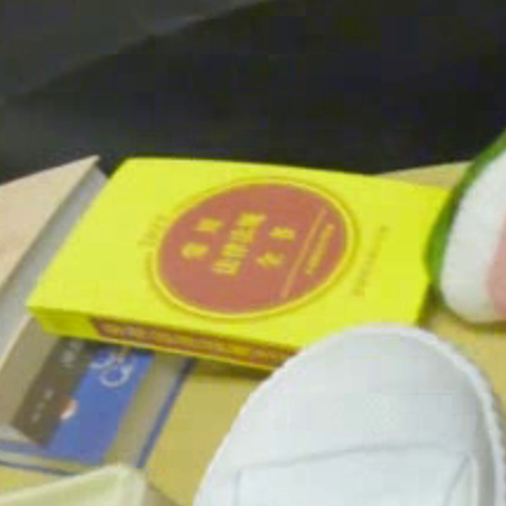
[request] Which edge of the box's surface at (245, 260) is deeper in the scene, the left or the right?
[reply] left
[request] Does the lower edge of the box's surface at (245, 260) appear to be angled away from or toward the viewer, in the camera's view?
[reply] toward
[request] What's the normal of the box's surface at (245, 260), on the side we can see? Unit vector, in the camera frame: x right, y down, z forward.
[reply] x=-0.15, y=-0.65, z=-0.75
